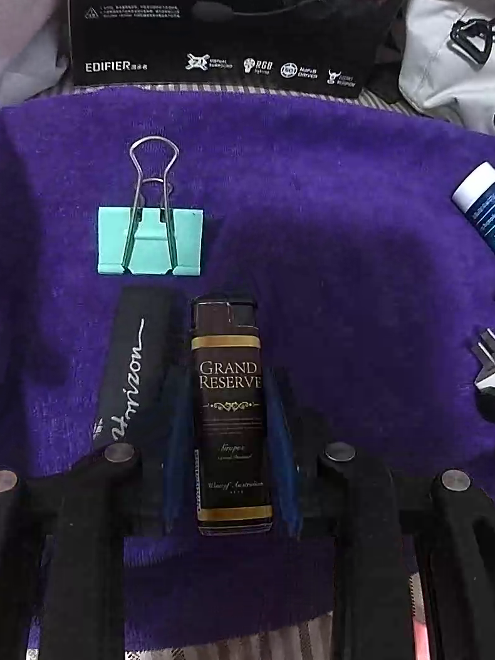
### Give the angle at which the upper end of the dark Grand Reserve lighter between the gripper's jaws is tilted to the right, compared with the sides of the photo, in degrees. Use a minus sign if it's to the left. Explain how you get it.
Ends: upper 226,294; lower 235,533
Result: -2

